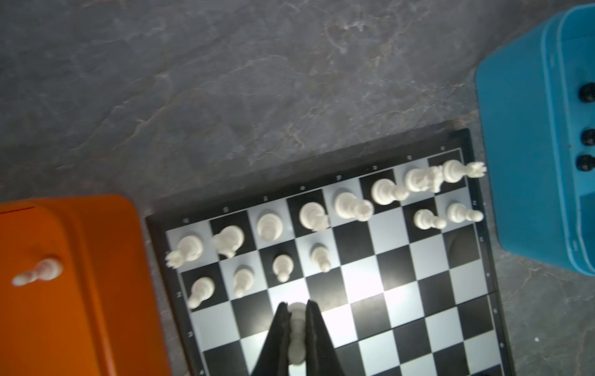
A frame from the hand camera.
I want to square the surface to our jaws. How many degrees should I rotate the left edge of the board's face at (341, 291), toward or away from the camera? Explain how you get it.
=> Normal (right, down, forward): x=0.09, y=0.03, z=-1.00
Line between the fingertips: x=1.00, y=0.00, z=0.01
Result: Turn it 5 degrees away from the camera
